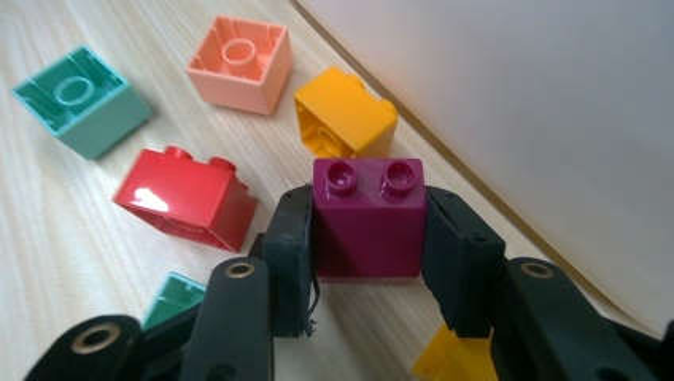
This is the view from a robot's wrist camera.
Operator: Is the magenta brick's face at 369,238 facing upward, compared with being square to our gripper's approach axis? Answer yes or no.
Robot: No.
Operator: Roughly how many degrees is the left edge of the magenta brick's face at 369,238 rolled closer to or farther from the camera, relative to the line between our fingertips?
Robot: Farther from the camera by 1°.
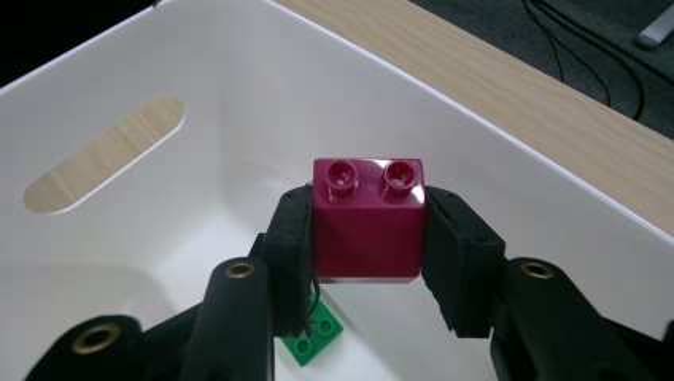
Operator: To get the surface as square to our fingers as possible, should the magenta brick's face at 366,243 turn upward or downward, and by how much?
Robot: Turn it upward by 2°.
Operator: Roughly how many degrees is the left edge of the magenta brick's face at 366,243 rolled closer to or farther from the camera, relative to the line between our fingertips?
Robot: Farther from the camera by 3°.
